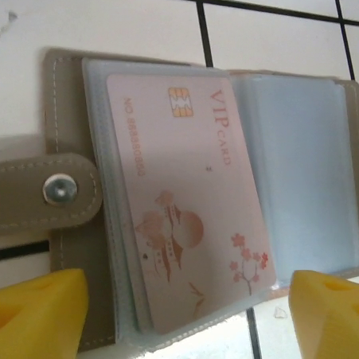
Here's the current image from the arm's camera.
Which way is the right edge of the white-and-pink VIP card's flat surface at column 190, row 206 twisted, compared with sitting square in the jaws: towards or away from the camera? Away from the camera
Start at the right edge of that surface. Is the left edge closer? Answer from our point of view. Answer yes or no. Yes
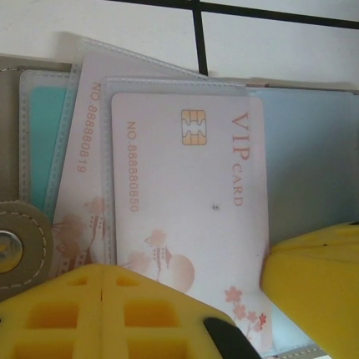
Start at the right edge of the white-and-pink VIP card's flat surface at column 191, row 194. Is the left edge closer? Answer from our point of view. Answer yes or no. Yes
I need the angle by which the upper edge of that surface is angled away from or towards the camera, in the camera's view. 2 deg away from the camera
